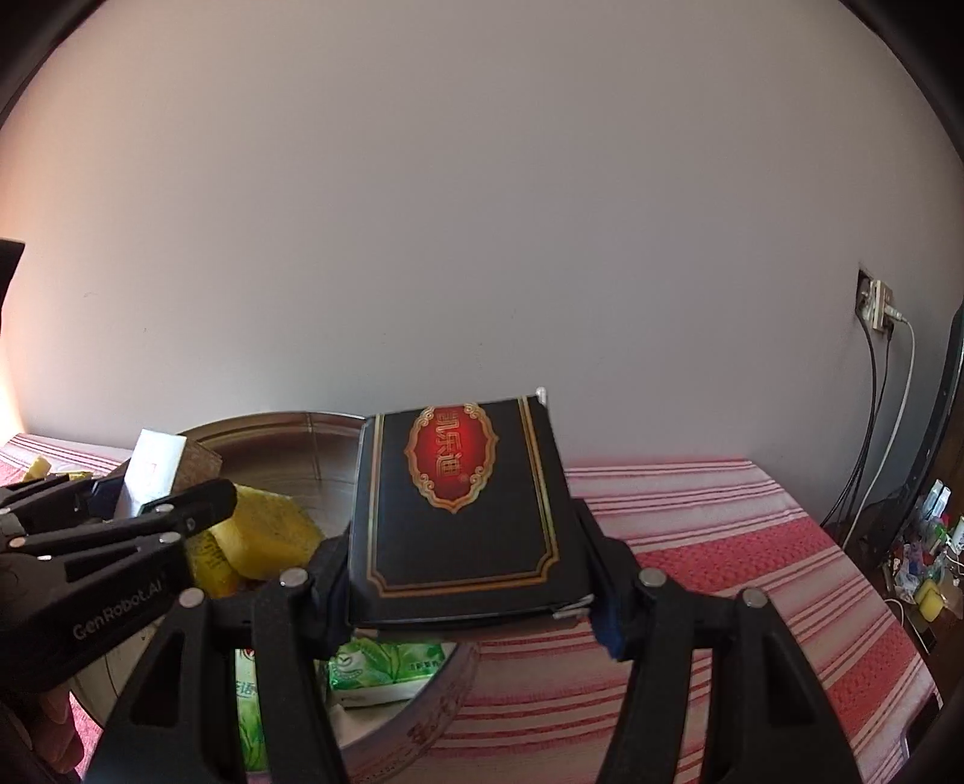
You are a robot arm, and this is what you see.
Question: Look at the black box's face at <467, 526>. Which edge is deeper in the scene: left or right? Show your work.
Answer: Normal (right, down, forward): x=-0.10, y=-0.67, z=-0.74
Result: left

